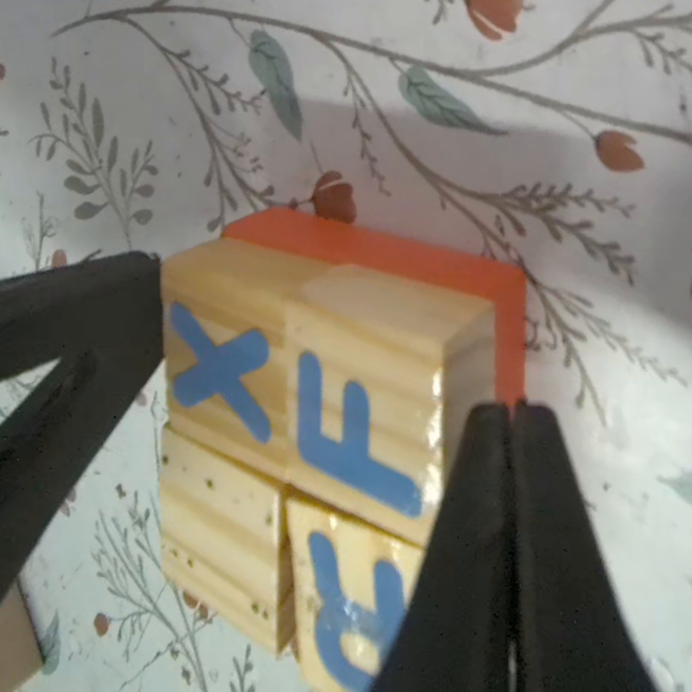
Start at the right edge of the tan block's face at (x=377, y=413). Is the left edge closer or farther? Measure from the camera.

farther

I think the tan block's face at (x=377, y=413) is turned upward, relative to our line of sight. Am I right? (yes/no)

no

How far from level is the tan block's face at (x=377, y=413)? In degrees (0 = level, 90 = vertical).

1 degree

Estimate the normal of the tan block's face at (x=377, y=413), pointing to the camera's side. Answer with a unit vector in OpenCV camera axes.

[-0.65, 0.37, -0.67]

